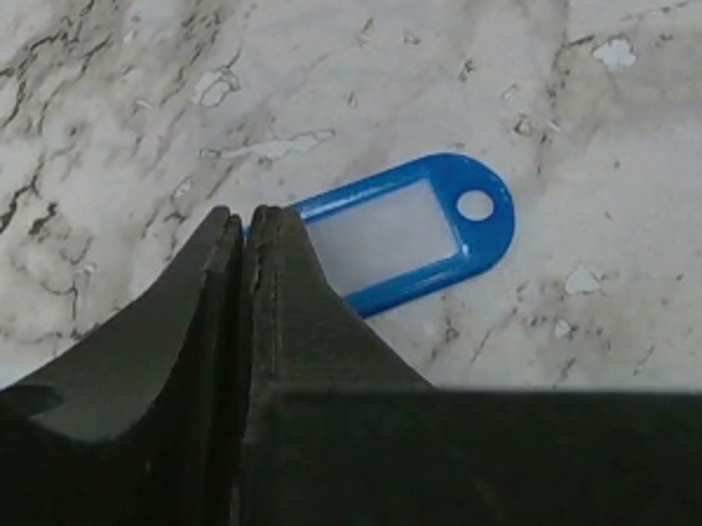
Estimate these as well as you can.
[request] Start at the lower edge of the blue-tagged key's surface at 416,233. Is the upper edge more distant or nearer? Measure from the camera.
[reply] More distant.
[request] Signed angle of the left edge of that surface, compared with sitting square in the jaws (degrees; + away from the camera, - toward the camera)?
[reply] 7
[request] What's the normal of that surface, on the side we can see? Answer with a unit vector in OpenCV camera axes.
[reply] (-0.06, -0.34, -0.94)
